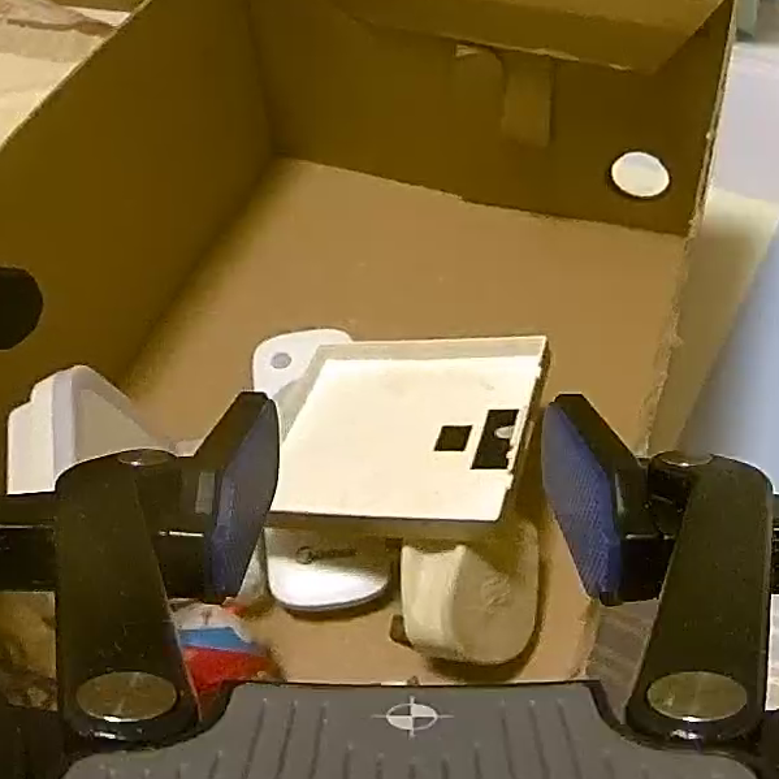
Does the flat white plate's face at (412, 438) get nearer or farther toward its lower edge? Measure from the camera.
Nearer.
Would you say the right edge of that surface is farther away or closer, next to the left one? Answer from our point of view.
Closer.
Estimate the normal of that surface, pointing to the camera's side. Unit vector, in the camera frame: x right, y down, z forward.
(-0.24, -0.72, -0.66)
